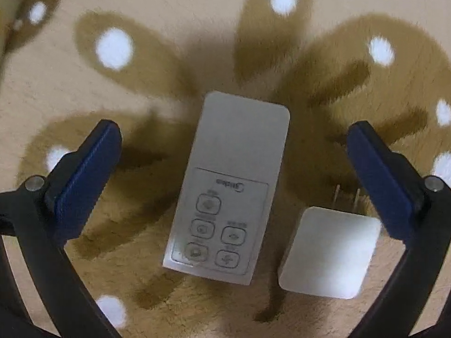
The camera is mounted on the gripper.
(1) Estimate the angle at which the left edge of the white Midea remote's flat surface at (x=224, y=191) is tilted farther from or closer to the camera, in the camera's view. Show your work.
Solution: Normal (right, down, forward): x=0.01, y=0.02, z=-1.00
Result: 0°
